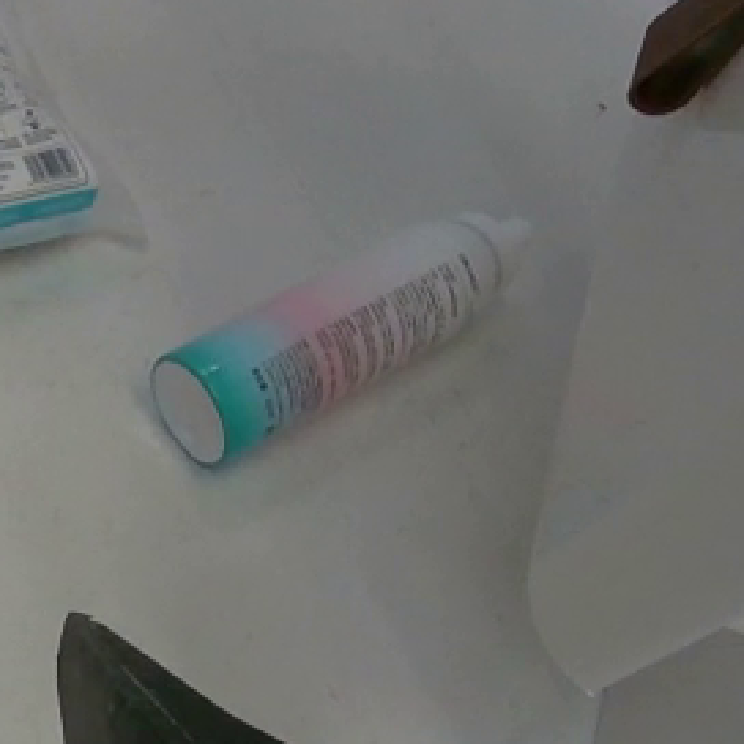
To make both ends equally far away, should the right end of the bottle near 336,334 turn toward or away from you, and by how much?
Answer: Turn it 35° toward me.
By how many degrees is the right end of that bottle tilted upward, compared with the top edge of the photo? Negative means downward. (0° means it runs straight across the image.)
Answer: 29
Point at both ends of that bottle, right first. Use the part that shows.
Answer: 530,227 and 167,428
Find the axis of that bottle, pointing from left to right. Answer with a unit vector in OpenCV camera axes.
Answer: x=0.71, y=-0.42, z=0.57
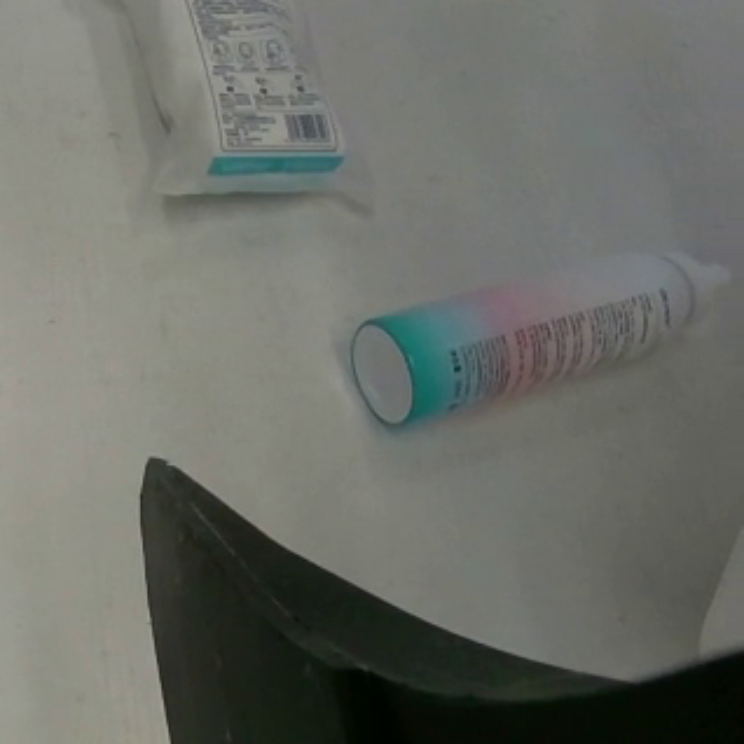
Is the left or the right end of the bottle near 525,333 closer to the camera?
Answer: Left.
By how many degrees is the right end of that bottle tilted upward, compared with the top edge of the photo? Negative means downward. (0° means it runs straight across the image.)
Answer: 16
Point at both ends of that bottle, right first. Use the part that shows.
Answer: 728,275 and 356,382
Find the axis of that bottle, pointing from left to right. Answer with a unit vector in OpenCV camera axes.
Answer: x=0.84, y=-0.26, z=0.47
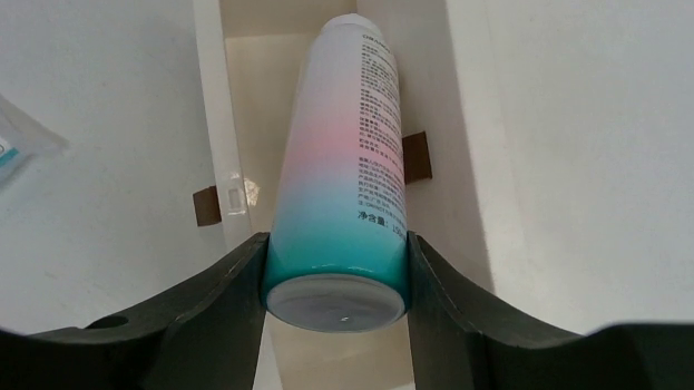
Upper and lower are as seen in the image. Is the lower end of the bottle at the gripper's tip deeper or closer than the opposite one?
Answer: Closer.
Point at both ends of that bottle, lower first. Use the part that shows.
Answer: 331,331 and 349,14
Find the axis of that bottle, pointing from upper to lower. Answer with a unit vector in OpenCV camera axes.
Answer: x=-0.04, y=0.81, z=-0.59
